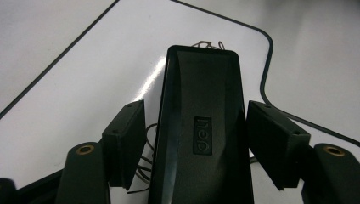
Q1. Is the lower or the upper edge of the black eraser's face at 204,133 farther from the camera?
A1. Upper.

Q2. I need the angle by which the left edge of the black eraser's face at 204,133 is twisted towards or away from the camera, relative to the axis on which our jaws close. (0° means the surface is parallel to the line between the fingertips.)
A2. 6 degrees towards.

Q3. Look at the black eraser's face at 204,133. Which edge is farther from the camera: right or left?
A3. Right.

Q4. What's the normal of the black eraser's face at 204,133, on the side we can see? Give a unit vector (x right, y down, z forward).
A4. x=0.10, y=-0.47, z=-0.88

